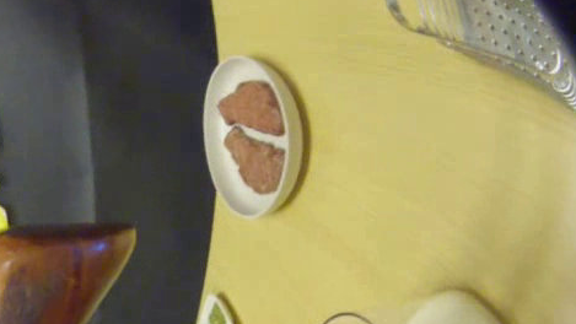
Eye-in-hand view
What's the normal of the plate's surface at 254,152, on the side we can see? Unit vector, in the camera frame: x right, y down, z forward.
x=-0.79, y=0.02, z=-0.61
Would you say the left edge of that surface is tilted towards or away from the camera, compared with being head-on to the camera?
away from the camera
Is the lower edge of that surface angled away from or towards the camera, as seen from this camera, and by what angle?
2° away from the camera
